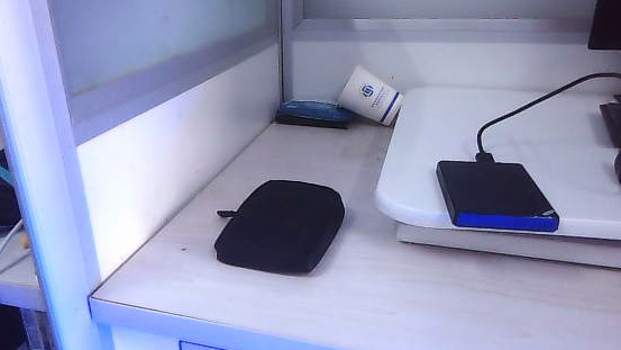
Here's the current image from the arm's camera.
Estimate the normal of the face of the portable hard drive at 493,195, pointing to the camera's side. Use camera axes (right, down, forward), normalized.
x=-0.01, y=-0.92, z=-0.39
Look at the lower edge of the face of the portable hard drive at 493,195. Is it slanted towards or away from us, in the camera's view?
Towards.
